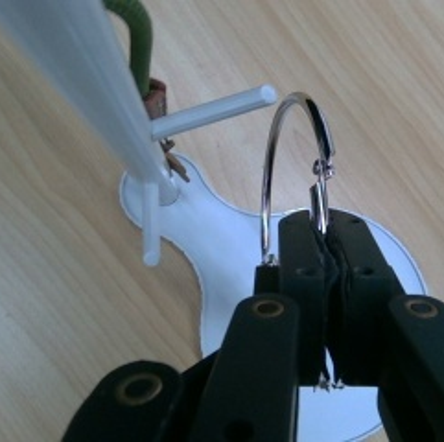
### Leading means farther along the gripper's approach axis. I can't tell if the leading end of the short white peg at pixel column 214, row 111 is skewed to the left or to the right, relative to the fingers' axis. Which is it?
left

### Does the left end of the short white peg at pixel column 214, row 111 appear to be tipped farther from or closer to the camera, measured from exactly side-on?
farther

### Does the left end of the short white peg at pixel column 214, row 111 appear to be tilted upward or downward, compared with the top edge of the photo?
down

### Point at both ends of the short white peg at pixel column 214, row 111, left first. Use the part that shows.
column 151, row 131 and column 276, row 92

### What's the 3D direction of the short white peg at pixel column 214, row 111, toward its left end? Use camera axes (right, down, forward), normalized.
x=-0.82, y=0.15, z=0.55

